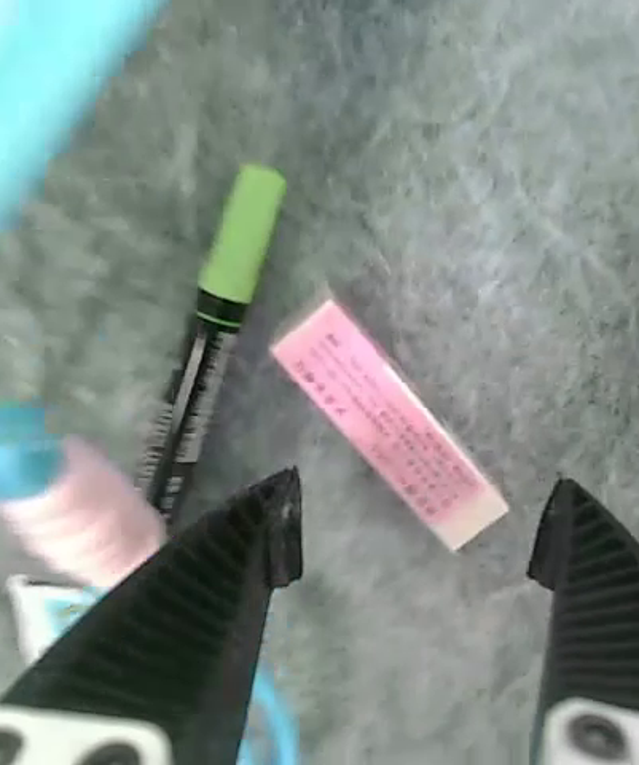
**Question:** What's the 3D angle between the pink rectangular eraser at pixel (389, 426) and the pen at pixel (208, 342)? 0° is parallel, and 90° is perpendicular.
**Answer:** 59 degrees

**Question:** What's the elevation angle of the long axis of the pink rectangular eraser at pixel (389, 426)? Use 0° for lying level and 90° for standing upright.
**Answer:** 1 degree

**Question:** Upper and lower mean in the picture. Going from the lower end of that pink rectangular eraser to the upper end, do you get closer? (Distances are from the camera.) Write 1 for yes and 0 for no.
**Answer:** 1

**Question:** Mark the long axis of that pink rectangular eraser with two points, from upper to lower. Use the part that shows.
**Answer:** (299, 321) and (482, 533)

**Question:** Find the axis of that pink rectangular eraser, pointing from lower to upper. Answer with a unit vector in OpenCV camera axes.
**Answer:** x=-0.65, y=-0.73, z=-0.21

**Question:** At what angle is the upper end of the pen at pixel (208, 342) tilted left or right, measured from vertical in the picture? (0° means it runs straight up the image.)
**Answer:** right by 18 degrees

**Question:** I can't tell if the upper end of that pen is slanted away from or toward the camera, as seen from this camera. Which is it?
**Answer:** toward the camera

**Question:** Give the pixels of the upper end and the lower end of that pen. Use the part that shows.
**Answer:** (264, 167) and (150, 518)

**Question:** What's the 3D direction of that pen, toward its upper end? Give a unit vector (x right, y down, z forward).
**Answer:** x=0.33, y=-0.93, z=-0.16

